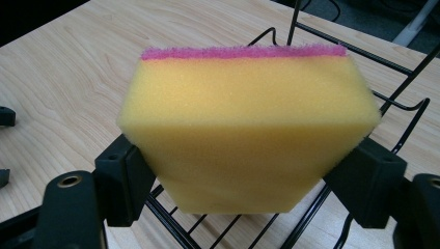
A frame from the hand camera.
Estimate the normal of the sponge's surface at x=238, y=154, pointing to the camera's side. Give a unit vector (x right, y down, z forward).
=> (-0.02, 0.83, -0.56)
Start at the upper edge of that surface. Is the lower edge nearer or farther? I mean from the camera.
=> farther
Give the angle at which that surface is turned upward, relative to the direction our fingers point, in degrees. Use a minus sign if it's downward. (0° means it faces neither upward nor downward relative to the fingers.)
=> -38
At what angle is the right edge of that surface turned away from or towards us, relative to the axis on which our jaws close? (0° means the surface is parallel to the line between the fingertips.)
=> towards by 1°
